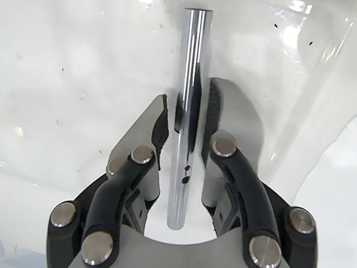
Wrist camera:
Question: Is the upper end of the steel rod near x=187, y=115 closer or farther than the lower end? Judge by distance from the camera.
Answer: closer

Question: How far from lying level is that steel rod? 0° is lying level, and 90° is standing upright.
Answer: 9 degrees

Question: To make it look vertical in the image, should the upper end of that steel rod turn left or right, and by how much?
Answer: turn it 6 degrees left

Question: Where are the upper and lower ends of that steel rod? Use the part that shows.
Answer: x=198, y=8 and x=175, y=230

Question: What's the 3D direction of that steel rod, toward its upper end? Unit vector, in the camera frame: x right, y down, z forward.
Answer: (0.08, -0.89, -0.44)

